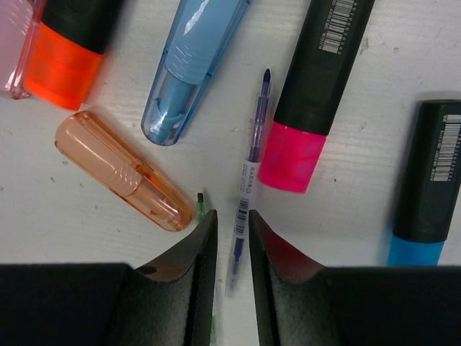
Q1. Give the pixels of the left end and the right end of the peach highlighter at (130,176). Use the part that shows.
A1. (64,120) and (187,226)

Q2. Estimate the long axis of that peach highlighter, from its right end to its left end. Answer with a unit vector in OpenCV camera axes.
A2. x=-0.68, y=-0.68, z=-0.27

